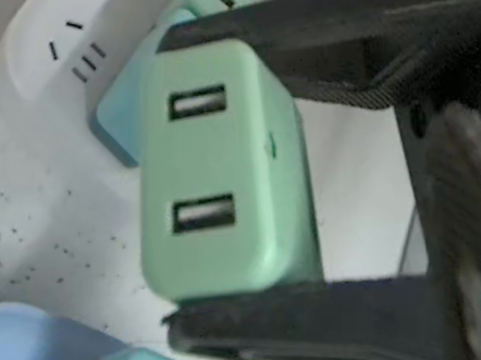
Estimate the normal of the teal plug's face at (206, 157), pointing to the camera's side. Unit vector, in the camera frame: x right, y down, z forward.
x=-0.25, y=-0.20, z=-0.95
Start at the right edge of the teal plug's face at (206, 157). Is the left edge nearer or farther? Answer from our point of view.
farther
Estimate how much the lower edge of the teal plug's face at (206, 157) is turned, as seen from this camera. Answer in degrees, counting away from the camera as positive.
-14
